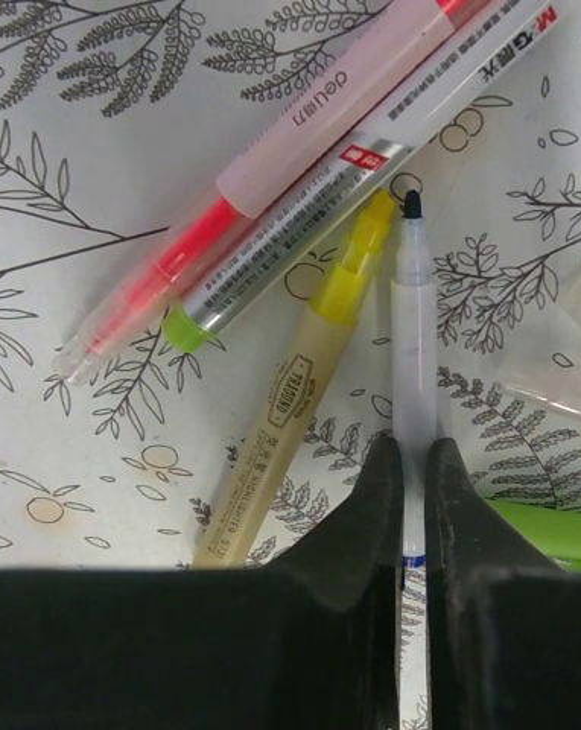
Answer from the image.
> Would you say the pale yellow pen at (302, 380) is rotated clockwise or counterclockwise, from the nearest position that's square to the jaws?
clockwise
